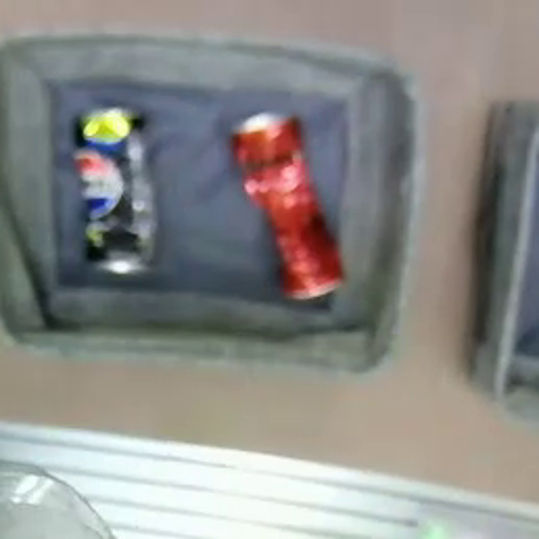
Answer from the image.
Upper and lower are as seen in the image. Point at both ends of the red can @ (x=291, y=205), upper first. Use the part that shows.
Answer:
(x=250, y=117) and (x=327, y=294)
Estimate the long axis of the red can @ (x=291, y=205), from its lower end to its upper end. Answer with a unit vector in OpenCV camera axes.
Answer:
(-0.37, -0.91, -0.19)
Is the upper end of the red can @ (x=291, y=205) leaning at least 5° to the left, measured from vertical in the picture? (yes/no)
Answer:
Yes.
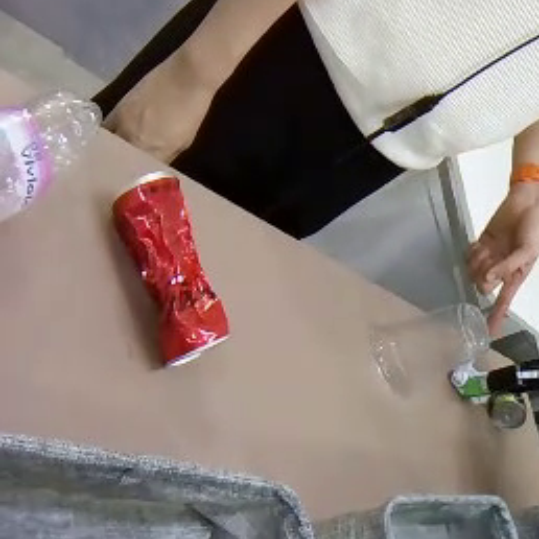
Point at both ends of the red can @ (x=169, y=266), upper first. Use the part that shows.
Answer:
(x=140, y=179) and (x=203, y=353)
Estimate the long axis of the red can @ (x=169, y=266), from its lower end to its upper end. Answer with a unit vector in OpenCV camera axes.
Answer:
(-0.39, -0.90, 0.18)
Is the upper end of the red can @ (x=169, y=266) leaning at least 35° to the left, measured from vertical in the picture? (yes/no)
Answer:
No.
